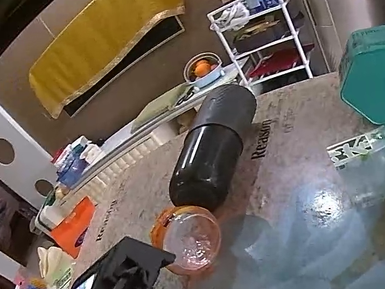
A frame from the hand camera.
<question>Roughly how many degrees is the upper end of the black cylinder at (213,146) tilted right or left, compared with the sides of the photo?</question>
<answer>Right by 19 degrees.</answer>
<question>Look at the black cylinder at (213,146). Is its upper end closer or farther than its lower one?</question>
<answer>Farther.</answer>
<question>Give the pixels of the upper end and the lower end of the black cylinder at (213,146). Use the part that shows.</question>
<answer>(237,85) and (194,209)</answer>
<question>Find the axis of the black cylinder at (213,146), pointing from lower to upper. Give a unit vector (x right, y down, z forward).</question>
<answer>(0.23, -0.74, 0.63)</answer>
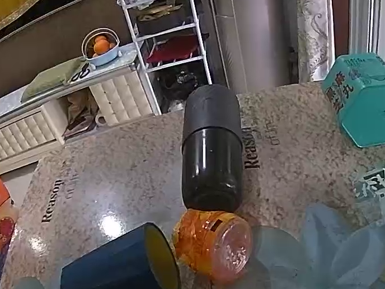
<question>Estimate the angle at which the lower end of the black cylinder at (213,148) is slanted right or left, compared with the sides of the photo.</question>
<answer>0 degrees.</answer>
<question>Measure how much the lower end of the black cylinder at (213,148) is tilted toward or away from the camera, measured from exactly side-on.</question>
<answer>Toward by 44 degrees.</answer>
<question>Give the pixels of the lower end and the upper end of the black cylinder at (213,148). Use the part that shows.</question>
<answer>(213,211) and (213,85)</answer>
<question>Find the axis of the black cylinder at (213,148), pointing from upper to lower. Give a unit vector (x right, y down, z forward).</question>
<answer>(-0.03, 0.73, -0.68)</answer>
